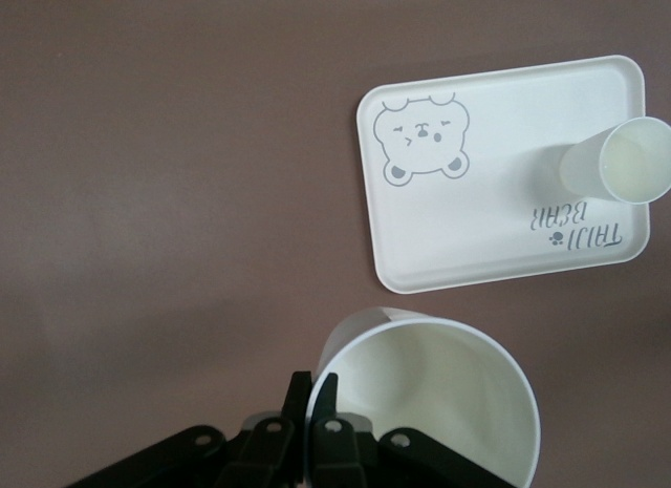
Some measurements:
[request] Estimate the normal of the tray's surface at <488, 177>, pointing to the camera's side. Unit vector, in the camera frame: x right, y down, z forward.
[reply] x=0.03, y=0.10, z=-0.99
